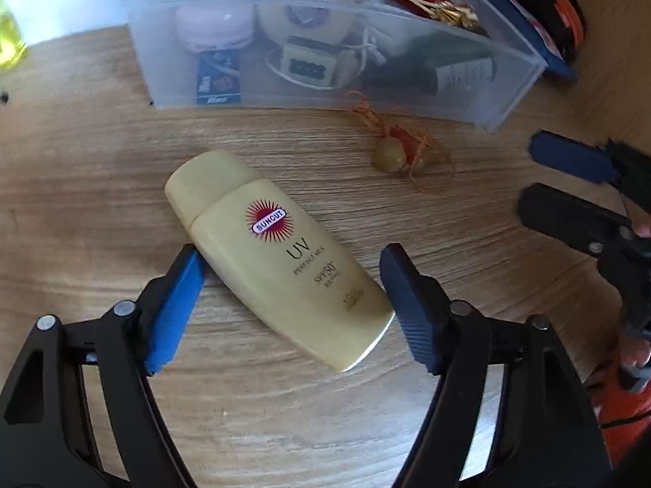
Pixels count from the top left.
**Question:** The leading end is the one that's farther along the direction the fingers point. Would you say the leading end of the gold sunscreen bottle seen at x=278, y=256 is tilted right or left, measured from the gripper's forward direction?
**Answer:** Left

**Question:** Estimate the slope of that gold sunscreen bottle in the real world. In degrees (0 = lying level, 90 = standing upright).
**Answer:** 3°

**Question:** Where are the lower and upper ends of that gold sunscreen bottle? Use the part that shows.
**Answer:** x=372, y=348 and x=191, y=157

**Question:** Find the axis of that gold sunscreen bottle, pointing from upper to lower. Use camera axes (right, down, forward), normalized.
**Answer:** (0.70, 0.71, -0.03)

